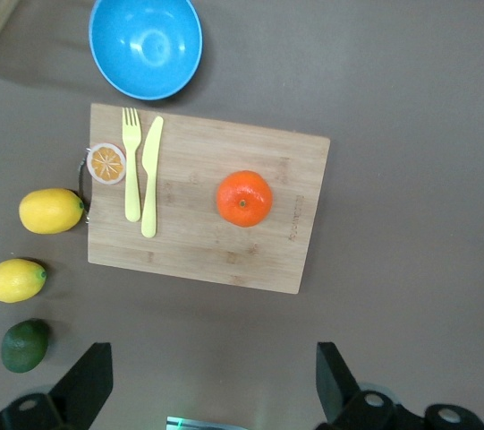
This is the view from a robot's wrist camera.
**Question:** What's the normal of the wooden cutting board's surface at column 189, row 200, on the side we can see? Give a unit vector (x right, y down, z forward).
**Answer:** [-0.02, 0.27, -0.96]

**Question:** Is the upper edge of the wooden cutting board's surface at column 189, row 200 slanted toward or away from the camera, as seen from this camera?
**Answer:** toward

